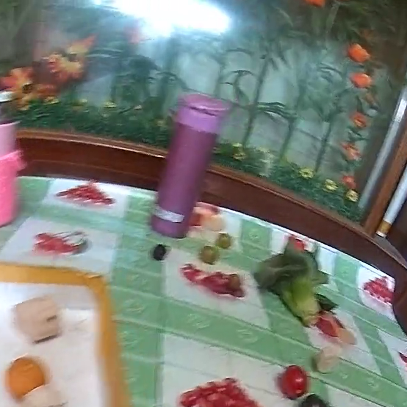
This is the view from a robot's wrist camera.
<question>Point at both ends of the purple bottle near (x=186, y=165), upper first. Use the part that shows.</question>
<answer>(x=206, y=95) and (x=165, y=236)</answer>
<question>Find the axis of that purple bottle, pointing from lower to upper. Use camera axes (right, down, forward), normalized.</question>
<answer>(0.31, -0.91, -0.28)</answer>
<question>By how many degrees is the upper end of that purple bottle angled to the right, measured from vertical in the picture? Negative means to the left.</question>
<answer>16</answer>
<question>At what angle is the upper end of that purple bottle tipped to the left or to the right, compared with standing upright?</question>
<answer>0°</answer>
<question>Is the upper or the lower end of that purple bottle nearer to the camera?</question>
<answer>the upper end</answer>
